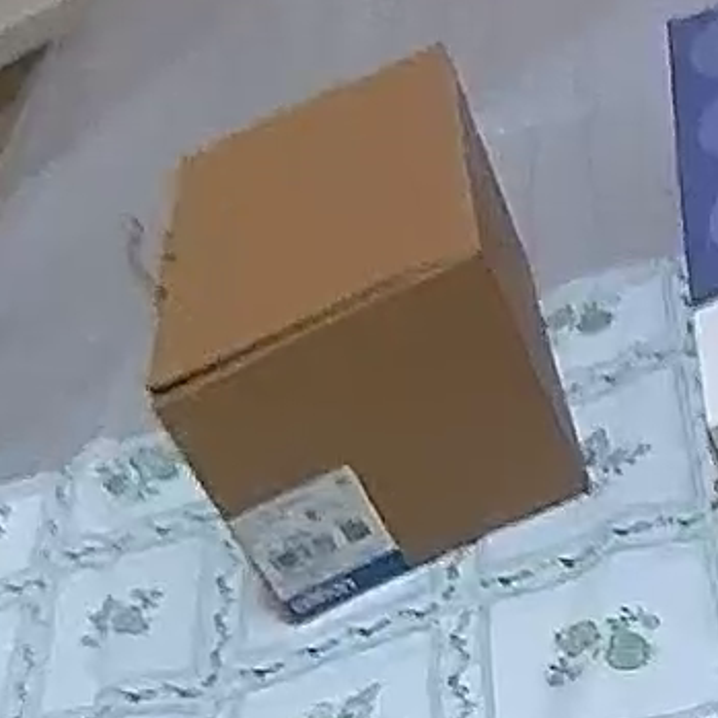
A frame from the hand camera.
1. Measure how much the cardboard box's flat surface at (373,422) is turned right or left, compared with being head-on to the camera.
right by 4 deg
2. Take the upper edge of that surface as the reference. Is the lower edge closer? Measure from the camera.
no
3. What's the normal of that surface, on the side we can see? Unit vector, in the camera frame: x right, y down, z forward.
[0.04, 0.51, -0.86]
